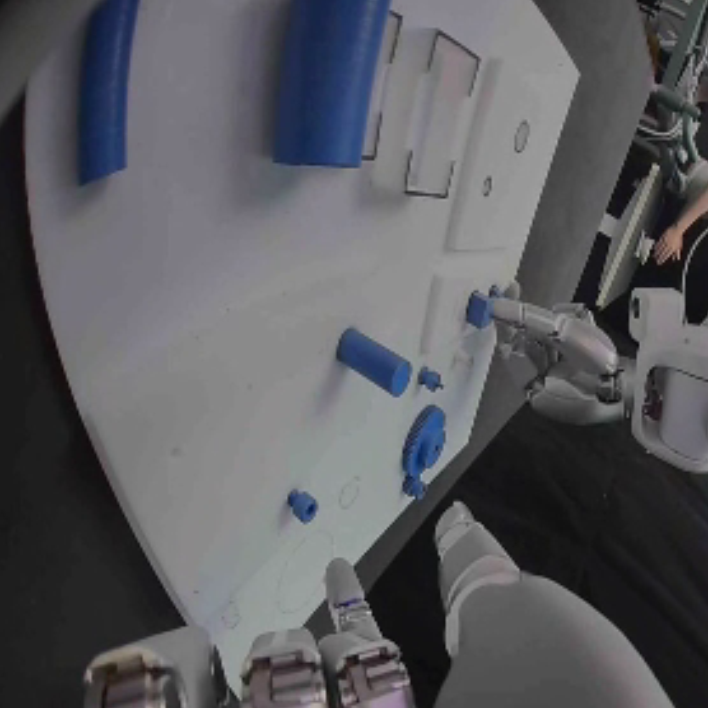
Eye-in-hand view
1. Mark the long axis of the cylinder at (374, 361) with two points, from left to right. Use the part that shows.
(339, 340) and (408, 384)
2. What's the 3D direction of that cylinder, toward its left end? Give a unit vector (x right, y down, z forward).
(-0.71, -0.38, 0.59)
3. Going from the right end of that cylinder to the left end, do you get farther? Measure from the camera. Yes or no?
yes
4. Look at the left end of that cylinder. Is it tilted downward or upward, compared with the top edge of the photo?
upward
